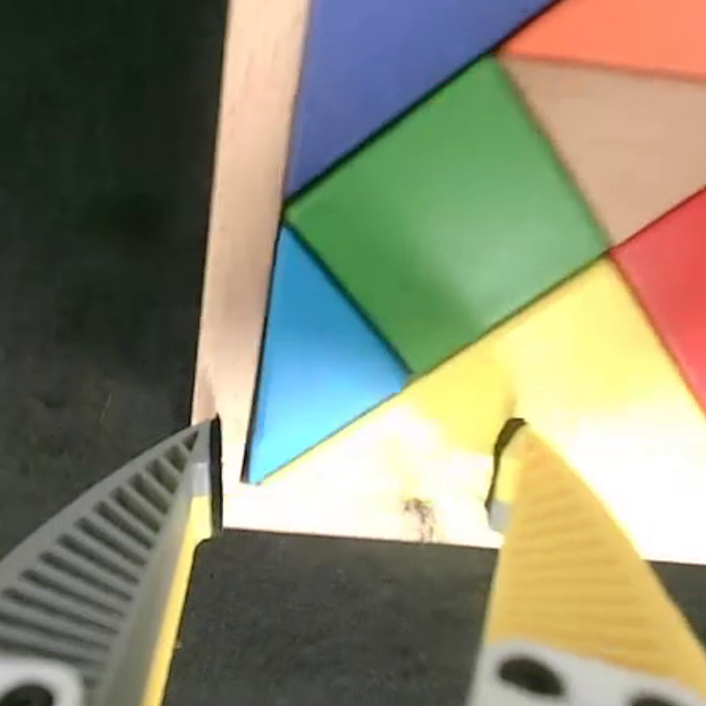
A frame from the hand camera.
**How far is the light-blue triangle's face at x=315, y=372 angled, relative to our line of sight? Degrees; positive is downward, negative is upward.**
31

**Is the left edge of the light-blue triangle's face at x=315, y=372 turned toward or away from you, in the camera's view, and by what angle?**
toward by 6°

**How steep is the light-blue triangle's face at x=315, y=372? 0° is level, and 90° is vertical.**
1°

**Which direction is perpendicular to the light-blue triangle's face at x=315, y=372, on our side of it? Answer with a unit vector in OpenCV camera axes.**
(0.13, 0.49, -0.86)

